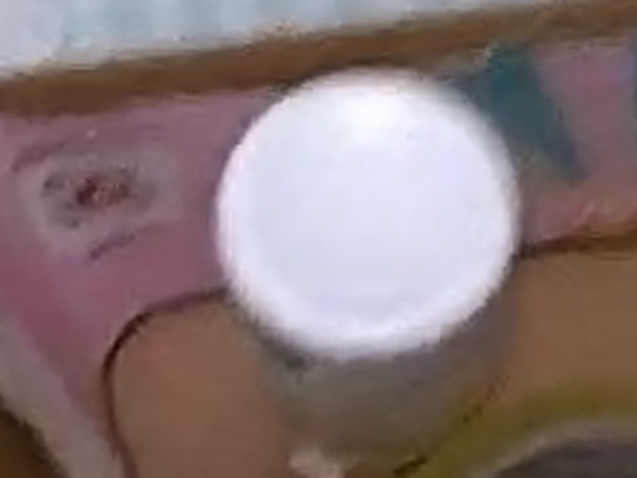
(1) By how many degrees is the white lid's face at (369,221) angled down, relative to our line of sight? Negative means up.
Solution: -19
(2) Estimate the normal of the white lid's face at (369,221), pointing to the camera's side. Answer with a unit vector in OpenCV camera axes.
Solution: (-0.02, -0.32, -0.95)
